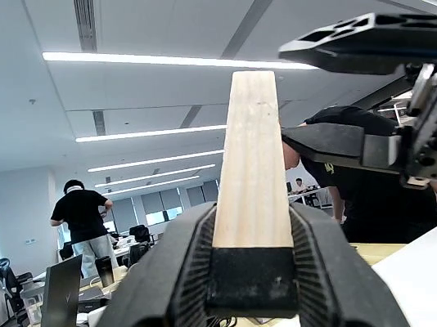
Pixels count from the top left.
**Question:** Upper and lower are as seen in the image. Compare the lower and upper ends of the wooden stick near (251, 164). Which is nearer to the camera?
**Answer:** The lower end.

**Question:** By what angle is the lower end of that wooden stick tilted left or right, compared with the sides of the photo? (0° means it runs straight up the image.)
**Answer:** 0°.

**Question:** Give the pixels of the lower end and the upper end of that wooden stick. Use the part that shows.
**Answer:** (251, 247) and (251, 71)

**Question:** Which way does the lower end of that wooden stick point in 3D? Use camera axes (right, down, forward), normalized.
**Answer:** [-0.09, 0.73, -0.68]

